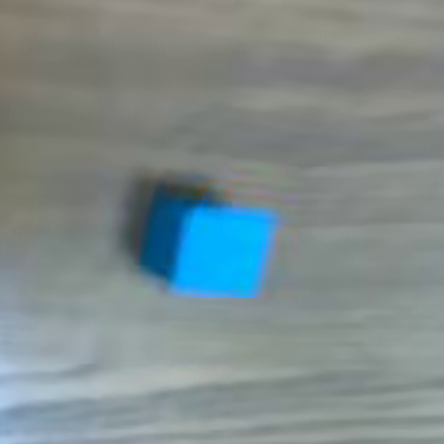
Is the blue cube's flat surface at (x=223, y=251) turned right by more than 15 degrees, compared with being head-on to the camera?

Yes

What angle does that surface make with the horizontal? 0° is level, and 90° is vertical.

2 degrees

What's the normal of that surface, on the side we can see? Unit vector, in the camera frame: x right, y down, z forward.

x=0.45, y=0.12, z=-0.88

